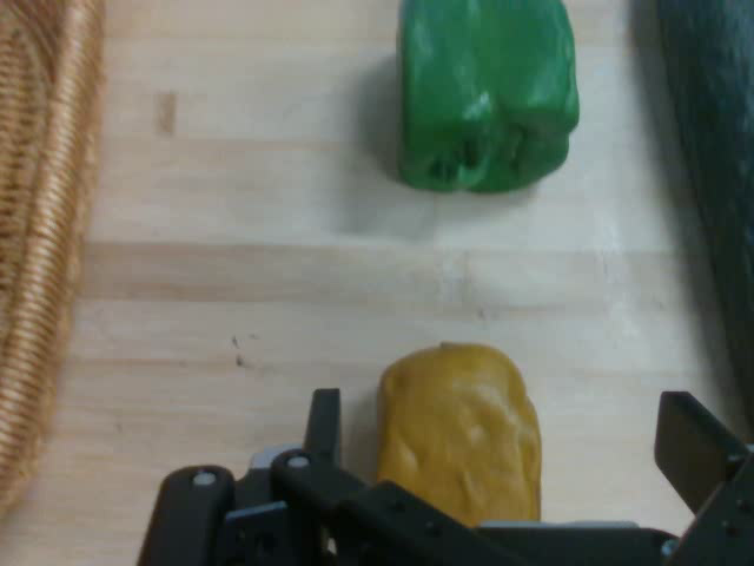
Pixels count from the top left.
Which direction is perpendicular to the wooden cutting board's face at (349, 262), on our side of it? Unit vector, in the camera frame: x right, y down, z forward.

x=-0.02, y=-0.29, z=-0.96

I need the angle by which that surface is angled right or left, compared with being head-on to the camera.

3 deg left

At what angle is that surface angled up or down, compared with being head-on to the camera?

19 deg up

